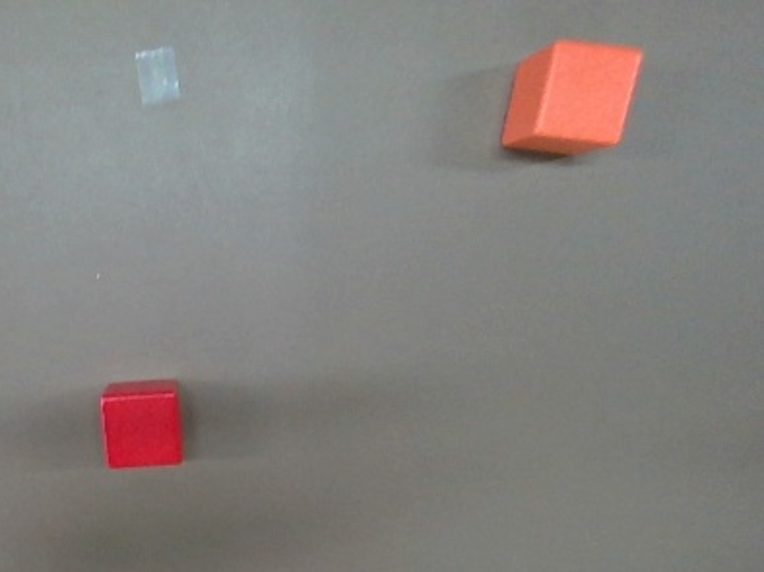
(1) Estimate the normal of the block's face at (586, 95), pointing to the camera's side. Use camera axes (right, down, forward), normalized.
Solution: x=0.24, y=0.08, z=-0.97
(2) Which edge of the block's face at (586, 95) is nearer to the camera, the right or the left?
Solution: Left
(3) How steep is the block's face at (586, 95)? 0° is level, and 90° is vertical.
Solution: 1 degree
